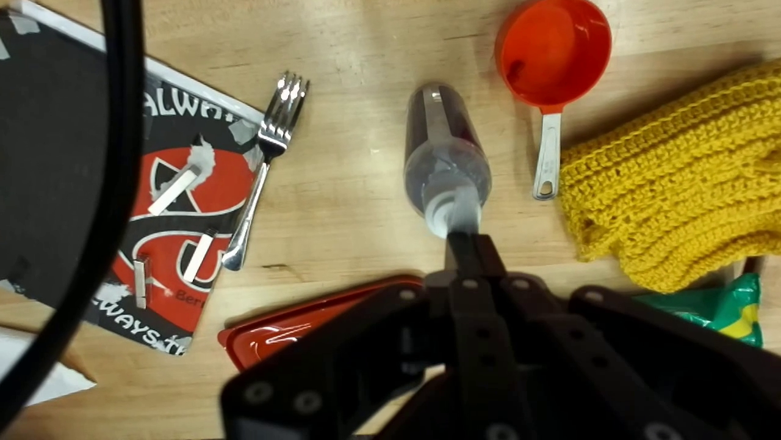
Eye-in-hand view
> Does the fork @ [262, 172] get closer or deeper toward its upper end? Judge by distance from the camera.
closer
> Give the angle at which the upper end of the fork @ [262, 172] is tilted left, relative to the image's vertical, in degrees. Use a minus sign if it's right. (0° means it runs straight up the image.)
-18
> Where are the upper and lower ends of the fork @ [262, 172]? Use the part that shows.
[295, 74] and [230, 270]
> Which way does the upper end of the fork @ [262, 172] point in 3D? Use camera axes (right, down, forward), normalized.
[0.41, -0.78, -0.47]
